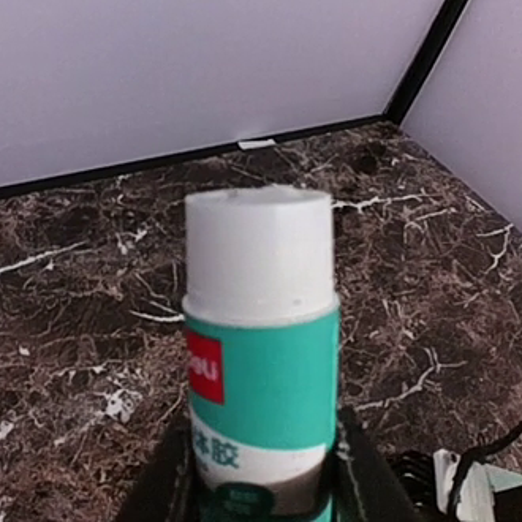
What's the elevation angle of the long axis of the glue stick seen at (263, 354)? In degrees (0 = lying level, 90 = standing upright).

51 degrees

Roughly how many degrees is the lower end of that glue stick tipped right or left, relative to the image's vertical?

1 degree right

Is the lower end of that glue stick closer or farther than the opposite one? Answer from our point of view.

farther

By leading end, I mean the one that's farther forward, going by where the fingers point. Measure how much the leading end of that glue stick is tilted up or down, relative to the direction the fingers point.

66 degrees up

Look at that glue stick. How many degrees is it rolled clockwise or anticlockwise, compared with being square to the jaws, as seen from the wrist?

0 degrees

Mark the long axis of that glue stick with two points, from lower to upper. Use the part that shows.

(264, 521) and (260, 187)

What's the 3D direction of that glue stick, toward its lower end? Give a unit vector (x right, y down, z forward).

(0.01, 0.98, 0.21)

